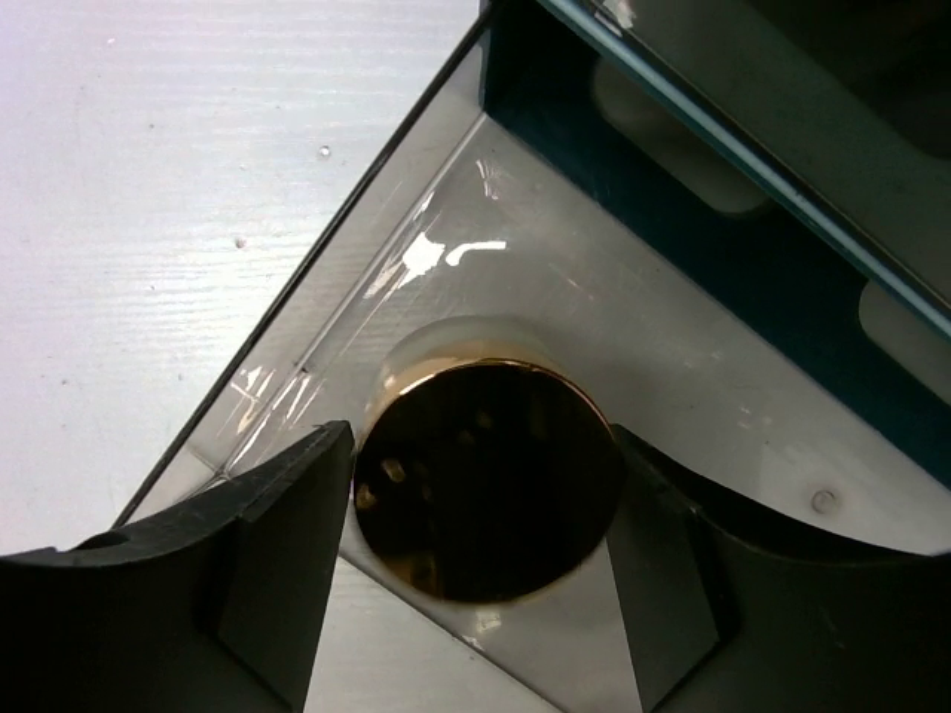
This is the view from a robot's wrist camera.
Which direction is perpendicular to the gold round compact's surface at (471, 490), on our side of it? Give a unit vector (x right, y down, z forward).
(-0.02, 0.07, -1.00)
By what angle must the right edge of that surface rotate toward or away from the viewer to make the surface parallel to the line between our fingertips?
Turn it away from the viewer by 1°
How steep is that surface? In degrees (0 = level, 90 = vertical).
3°
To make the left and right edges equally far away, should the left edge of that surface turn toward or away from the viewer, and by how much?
Turn it toward the viewer by 2°
